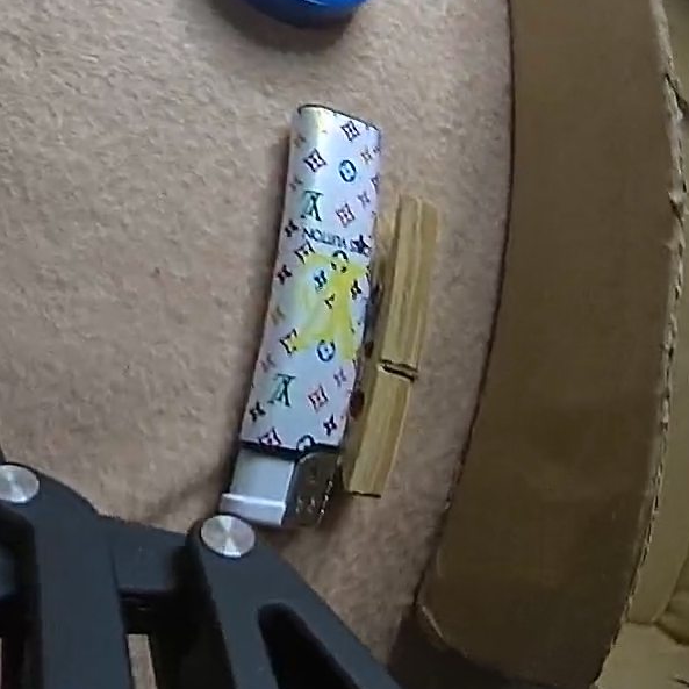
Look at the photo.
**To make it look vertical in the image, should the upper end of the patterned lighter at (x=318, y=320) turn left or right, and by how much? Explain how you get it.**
Ends: upper (x=340, y=107); lower (x=265, y=529)
Result: turn it left by 10 deg

